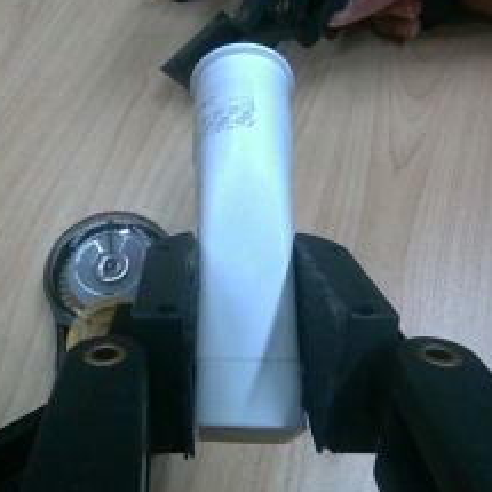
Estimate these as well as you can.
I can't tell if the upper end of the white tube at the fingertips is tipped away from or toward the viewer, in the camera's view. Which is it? Away from the viewer.
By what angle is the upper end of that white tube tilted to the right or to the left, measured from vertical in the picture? 2° to the left.
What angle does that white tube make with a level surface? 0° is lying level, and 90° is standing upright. 5°.
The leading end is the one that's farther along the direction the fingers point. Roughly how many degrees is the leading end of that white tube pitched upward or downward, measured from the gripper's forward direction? 48° upward.
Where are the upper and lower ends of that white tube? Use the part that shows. (241, 44) and (255, 440)
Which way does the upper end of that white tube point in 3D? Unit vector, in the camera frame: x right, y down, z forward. (-0.03, -0.90, 0.44)
